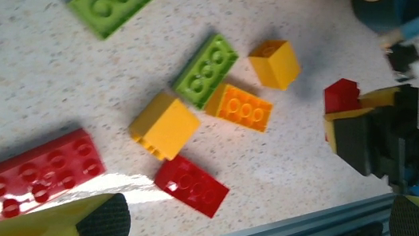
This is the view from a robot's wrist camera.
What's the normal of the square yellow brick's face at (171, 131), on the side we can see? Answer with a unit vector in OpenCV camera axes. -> (0.52, 0.19, -0.83)
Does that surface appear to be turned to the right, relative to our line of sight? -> yep
